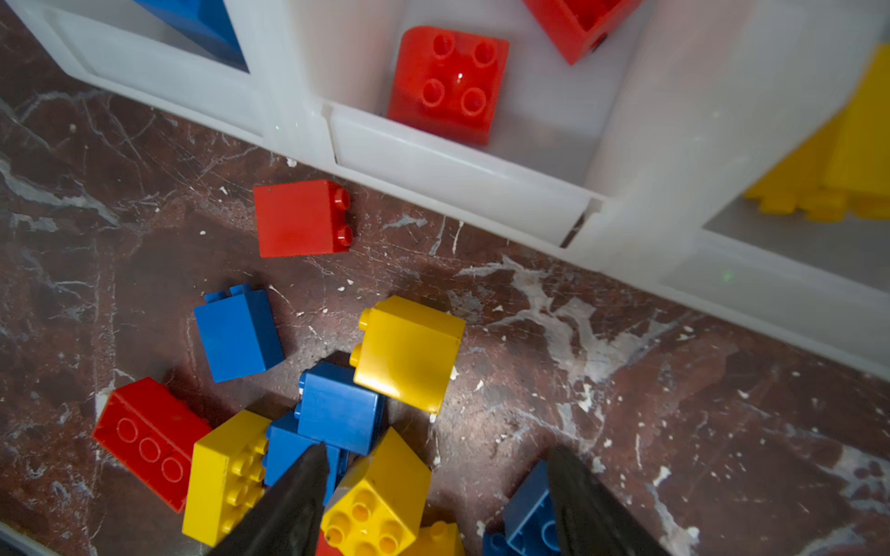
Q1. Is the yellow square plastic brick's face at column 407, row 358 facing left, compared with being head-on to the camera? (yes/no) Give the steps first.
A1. Normal (right, down, forward): (-0.13, 0.09, -0.99)
Result: yes

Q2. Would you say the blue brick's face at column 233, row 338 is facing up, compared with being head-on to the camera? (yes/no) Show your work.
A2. Normal (right, down, forward): (-0.13, 0.11, -0.99)
Result: no

